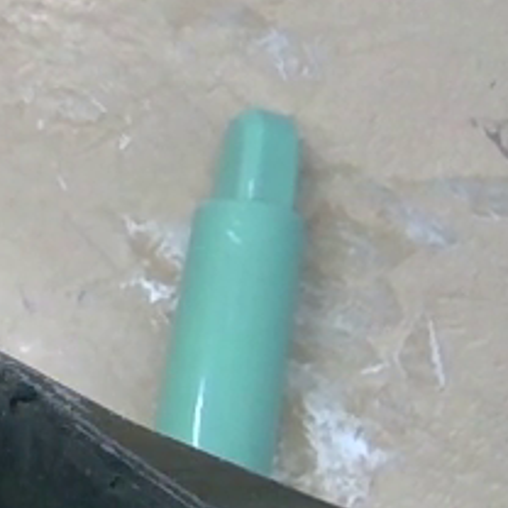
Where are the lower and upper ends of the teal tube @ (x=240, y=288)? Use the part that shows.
(x=215, y=464) and (x=264, y=110)
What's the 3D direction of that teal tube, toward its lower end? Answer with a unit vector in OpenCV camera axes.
(-0.12, 0.93, -0.34)
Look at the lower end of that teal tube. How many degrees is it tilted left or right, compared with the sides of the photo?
8 degrees left.
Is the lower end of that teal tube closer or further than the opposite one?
Closer.
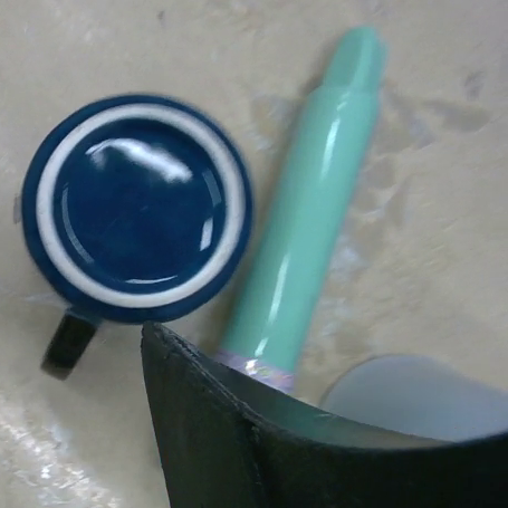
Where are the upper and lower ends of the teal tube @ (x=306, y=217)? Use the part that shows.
(x=368, y=27) and (x=251, y=379)
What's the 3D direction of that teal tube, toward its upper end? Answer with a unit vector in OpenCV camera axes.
(0.29, -0.93, 0.23)
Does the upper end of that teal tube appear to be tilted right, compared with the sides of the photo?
Yep.
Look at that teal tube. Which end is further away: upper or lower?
The upper end.
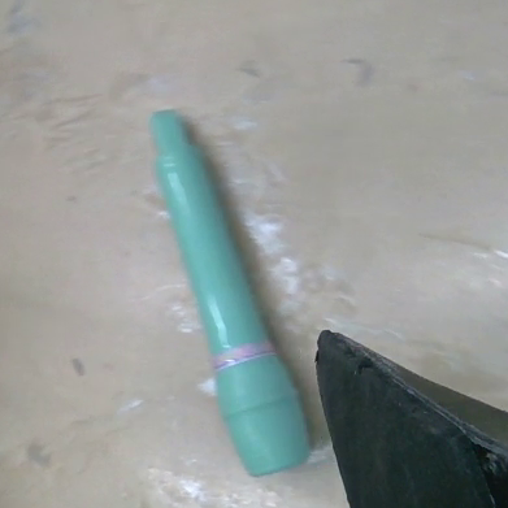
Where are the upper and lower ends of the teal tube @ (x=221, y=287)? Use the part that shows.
(x=163, y=110) and (x=281, y=470)
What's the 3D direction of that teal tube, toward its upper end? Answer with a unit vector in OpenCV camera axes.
(-0.32, -0.90, 0.30)
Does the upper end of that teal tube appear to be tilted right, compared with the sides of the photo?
Nope.
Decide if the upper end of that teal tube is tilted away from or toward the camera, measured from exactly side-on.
Away from the camera.
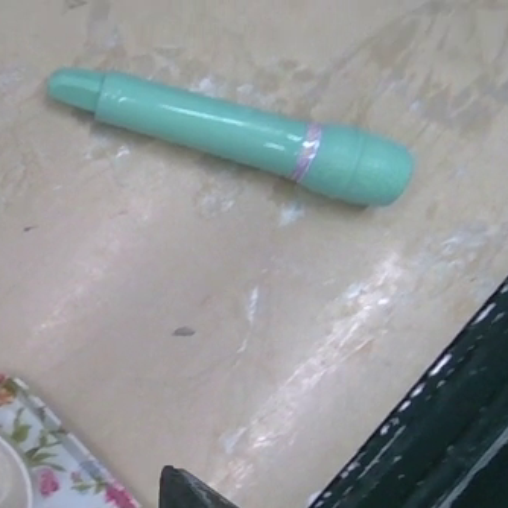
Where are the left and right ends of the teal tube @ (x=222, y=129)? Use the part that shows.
(x=49, y=80) and (x=408, y=182)
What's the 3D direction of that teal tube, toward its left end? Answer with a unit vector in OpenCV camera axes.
(-0.94, -0.31, -0.17)
